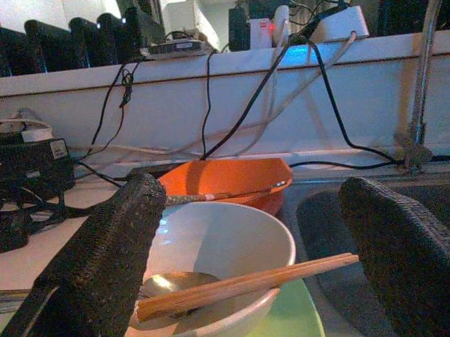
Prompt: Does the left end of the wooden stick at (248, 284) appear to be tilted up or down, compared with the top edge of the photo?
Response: down

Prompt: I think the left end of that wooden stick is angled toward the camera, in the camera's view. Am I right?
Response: yes

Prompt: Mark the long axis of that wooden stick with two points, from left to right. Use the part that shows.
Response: (136, 312) and (357, 256)

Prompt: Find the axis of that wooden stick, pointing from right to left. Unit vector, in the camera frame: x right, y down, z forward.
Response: [-0.97, 0.17, -0.17]

